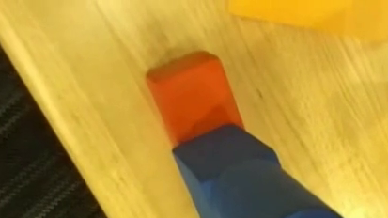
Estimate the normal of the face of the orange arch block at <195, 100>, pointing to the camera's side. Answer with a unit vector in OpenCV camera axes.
(0.21, 0.14, -0.97)

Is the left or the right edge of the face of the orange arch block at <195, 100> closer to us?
The left edge

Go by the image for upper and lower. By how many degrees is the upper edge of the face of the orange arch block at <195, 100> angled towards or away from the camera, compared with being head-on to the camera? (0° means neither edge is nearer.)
Towards the camera by 8 degrees

